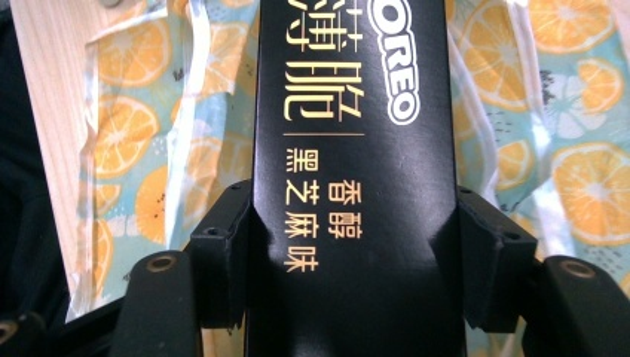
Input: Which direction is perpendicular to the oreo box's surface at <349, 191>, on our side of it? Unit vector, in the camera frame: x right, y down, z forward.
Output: [-0.02, -0.18, -0.98]
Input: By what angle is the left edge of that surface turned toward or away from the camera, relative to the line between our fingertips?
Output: 1° away.
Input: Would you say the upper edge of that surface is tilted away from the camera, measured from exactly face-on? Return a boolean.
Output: True
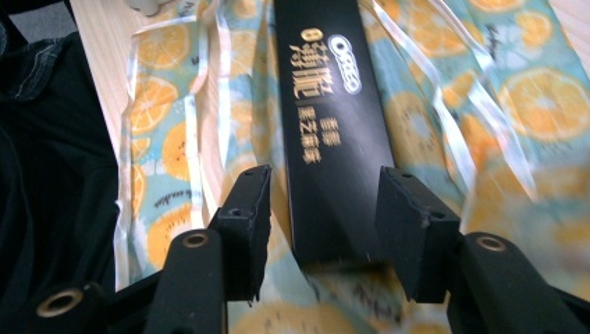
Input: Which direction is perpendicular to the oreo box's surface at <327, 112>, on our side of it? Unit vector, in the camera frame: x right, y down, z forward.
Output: [-0.08, -0.36, -0.93]
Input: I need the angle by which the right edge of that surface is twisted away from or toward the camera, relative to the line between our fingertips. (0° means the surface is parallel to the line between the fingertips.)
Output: 5° toward.
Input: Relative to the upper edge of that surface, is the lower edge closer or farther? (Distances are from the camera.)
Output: Closer.
